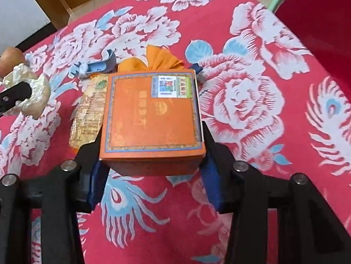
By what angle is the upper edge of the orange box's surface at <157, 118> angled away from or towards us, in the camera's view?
Away by 24 degrees
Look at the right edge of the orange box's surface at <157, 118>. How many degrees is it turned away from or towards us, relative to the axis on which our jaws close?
Towards by 1 degree
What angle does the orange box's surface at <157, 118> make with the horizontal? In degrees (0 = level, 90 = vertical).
22 degrees
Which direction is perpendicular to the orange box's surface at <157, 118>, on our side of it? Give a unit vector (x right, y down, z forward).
[0.08, -0.34, -0.94]
